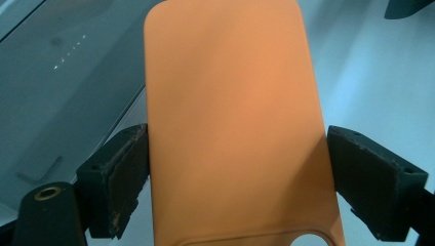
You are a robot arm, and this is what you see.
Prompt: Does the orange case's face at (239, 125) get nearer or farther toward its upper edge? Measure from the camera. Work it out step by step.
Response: Normal (right, down, forward): x=-0.02, y=-0.18, z=-0.98
Result: farther

